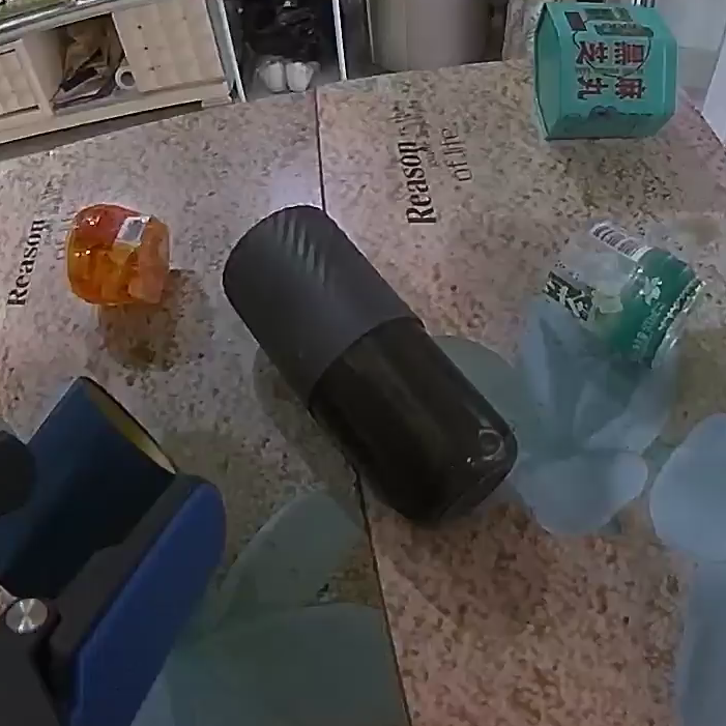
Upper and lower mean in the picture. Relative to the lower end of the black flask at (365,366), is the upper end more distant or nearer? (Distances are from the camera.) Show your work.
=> Ends: upper (258,222); lower (478,504)
Axis, lower to upper (right, down, forward): (-0.57, -0.73, 0.37)
Result: more distant
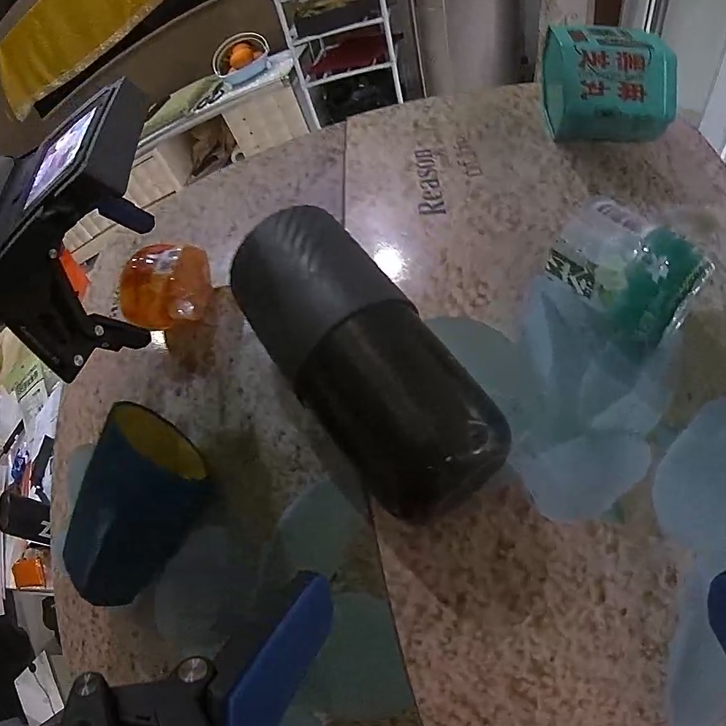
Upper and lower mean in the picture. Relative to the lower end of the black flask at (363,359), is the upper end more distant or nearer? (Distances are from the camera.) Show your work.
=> Ends: upper (265,219); lower (469,495)
Axis, lower to upper (right, down, forward): (-0.55, -0.72, 0.43)
Result: more distant
